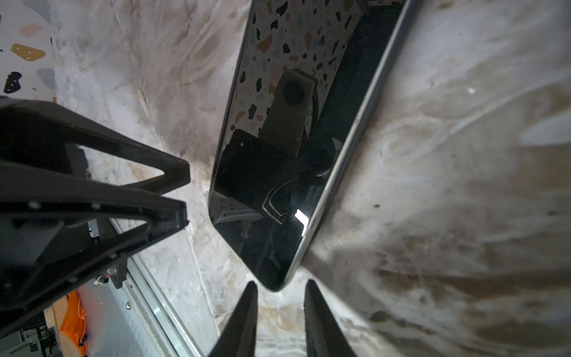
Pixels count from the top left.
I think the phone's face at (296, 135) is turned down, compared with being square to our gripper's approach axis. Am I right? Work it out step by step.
Normal (right, down, forward): [-0.54, 0.05, -0.84]
Fingers: [-0.03, -0.46, 0.89]
Result: no
